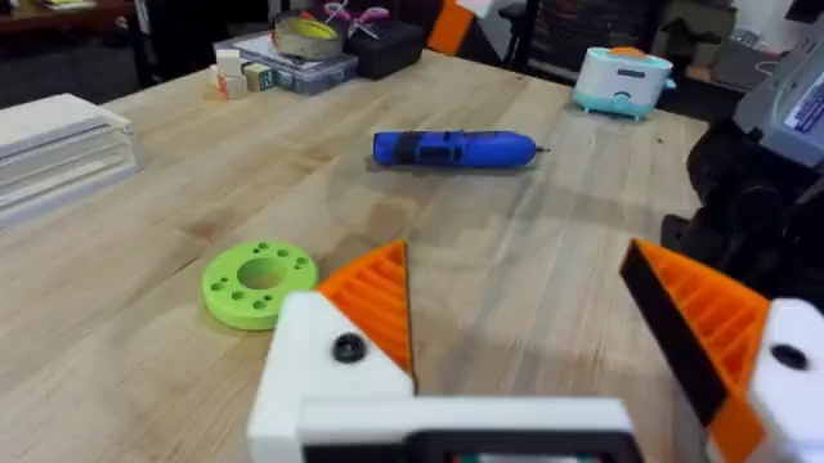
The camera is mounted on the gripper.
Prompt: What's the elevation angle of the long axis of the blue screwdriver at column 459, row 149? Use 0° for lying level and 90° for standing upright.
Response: 3 degrees.

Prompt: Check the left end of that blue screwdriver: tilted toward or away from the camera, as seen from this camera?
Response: Toward.

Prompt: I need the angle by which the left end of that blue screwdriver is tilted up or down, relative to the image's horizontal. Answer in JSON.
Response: {"direction": "up", "degrees": 1}

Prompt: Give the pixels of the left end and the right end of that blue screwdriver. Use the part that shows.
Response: column 373, row 147 and column 547, row 151

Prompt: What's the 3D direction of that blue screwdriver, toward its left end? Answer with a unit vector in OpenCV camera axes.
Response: (-0.99, -0.01, -0.12)

